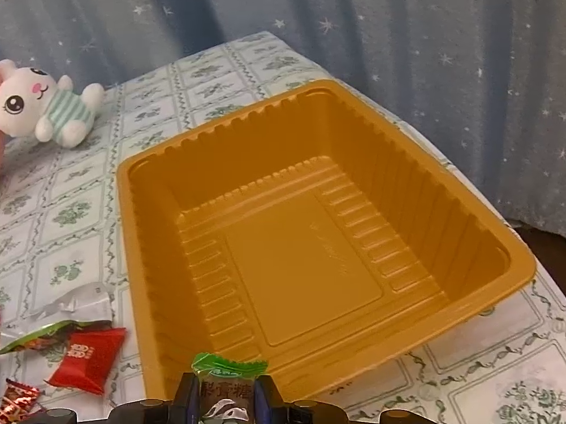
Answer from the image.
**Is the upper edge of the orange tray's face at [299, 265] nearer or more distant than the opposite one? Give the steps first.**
Normal (right, down, forward): (-0.22, -0.71, -0.66)
Result: more distant

